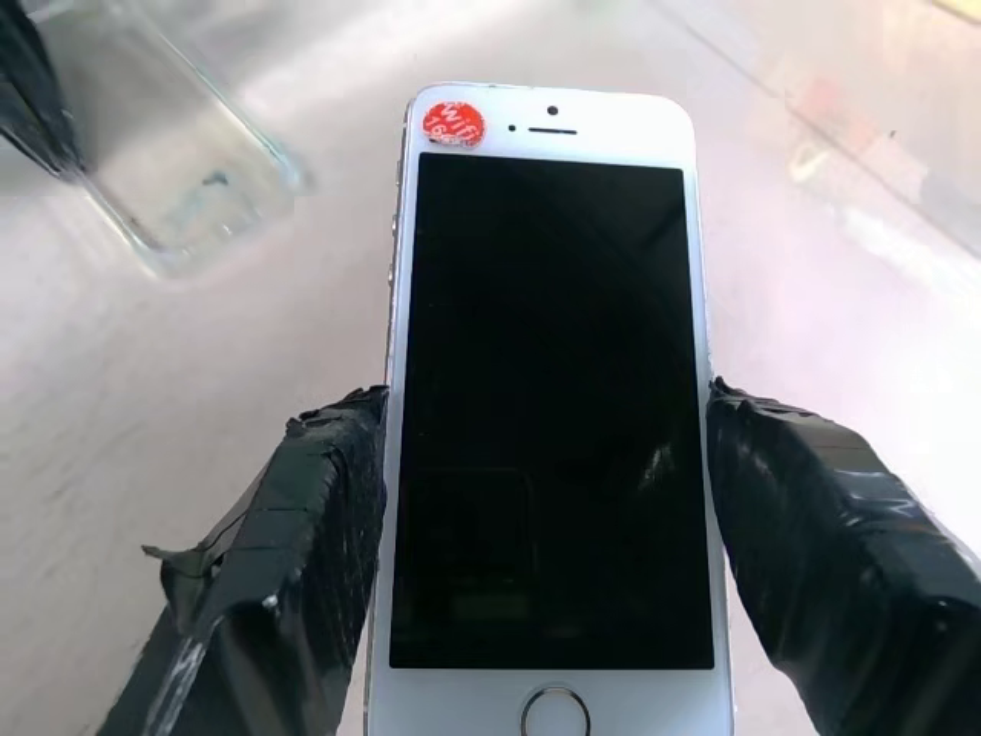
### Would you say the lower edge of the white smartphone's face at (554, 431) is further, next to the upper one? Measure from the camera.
no

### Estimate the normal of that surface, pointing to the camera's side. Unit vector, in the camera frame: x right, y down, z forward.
(0.04, -0.32, -0.95)

